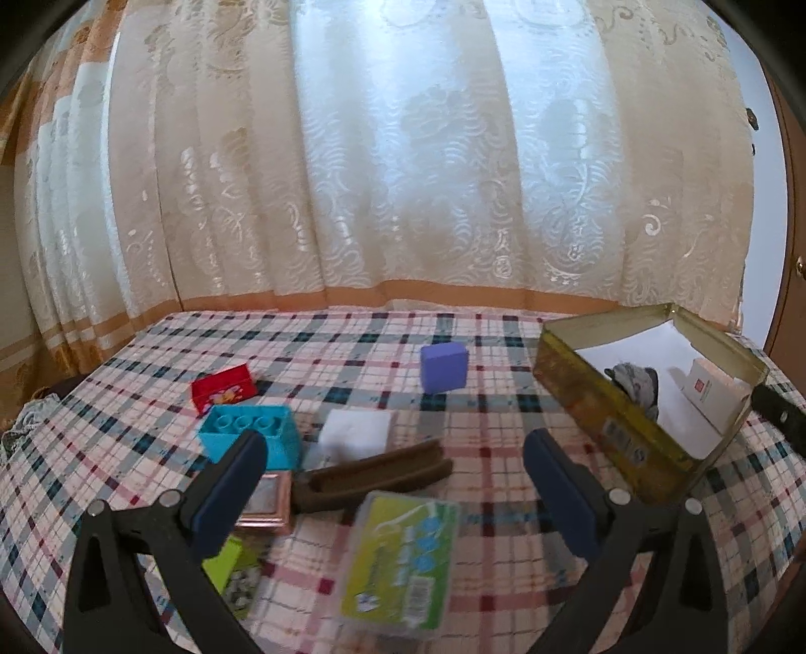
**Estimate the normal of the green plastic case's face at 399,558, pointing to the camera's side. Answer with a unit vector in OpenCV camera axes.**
x=-0.02, y=-0.90, z=-0.44

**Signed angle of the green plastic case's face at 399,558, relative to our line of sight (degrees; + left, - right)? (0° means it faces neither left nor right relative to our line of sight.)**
1

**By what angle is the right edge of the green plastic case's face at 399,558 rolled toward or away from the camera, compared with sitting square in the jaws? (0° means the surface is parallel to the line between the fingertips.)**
Toward the camera by 3 deg

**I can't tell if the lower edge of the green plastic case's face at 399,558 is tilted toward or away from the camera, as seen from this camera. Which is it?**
Toward the camera

